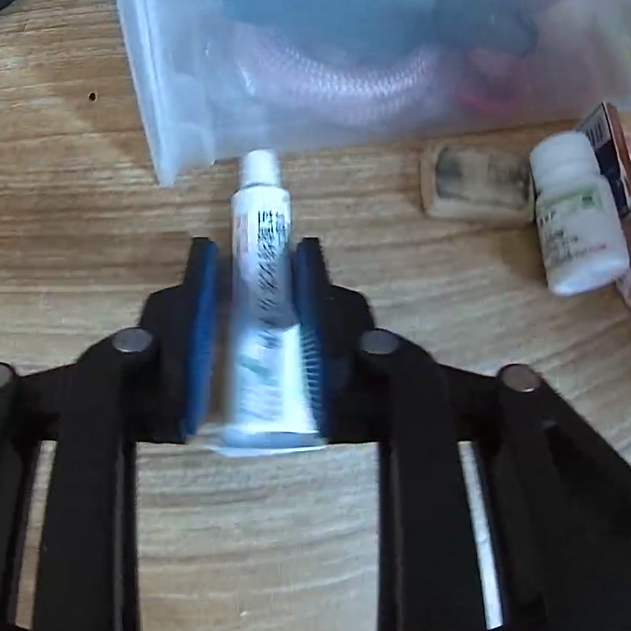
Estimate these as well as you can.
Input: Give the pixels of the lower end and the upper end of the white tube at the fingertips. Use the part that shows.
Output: (271, 453) and (257, 150)
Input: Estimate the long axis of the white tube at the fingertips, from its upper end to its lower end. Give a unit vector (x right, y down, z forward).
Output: [0.10, 0.95, -0.31]
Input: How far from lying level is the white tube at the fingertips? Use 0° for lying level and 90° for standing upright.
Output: 7 degrees
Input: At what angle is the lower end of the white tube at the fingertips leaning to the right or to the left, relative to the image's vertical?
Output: Right by 3 degrees
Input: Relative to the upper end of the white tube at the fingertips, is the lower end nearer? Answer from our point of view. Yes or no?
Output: Yes
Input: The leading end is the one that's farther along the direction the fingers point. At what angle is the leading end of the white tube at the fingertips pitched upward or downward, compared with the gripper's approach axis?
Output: Up by 34 degrees
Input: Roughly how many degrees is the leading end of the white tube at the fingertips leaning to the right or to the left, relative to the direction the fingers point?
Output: Left by 2 degrees
